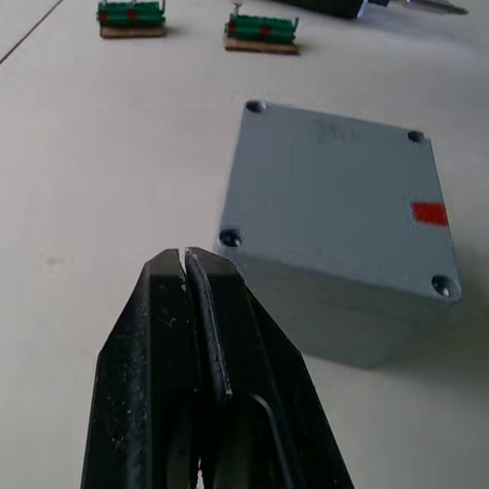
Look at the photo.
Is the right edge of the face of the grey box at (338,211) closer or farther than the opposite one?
farther
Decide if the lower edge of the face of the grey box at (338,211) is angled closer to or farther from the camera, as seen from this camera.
closer
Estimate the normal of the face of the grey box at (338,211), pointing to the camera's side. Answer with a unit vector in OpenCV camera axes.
x=0.19, y=-0.58, z=-0.79
